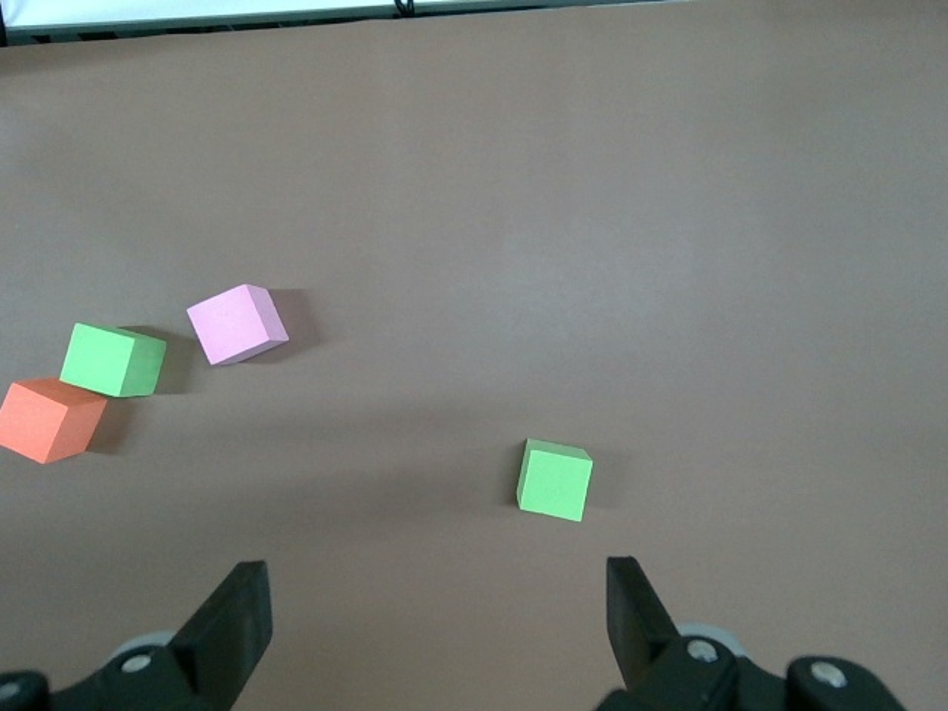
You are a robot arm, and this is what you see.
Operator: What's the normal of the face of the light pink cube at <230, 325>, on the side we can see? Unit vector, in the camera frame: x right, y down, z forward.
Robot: (-0.04, 0.02, -1.00)
